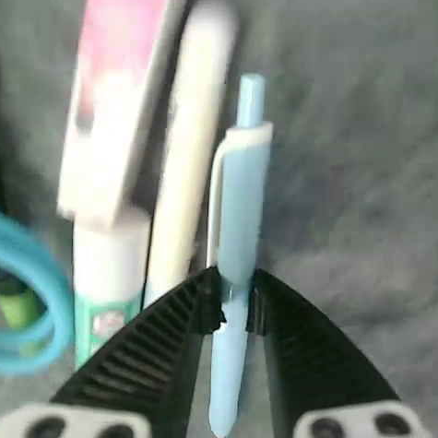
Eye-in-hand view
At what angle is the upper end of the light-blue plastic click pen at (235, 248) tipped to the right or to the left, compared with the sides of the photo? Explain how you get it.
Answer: Ends: upper (249, 72); lower (220, 437)
Result: to the right by 5 degrees
